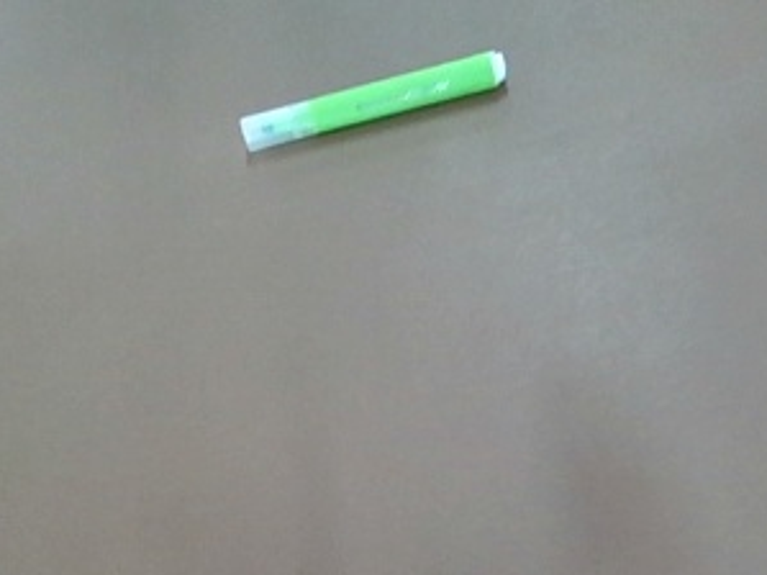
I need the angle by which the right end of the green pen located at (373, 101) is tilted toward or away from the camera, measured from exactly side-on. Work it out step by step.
Ends: right (505, 66); left (242, 135)
Axis, left to right (right, down, forward): [0.97, -0.24, -0.06]
Result: 2 deg toward the camera
